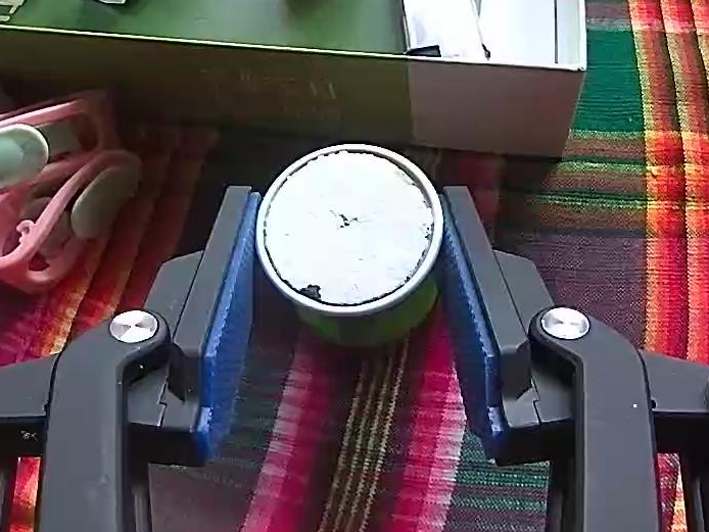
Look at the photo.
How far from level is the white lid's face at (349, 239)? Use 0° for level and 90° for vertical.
1 deg.
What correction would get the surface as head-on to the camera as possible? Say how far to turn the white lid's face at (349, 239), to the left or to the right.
Turn it 7 deg to the right.
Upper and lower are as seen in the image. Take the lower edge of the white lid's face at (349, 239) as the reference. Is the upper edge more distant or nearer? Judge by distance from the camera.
More distant.
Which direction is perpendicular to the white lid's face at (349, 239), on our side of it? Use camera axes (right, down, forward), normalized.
x=-0.11, y=-0.35, z=-0.93
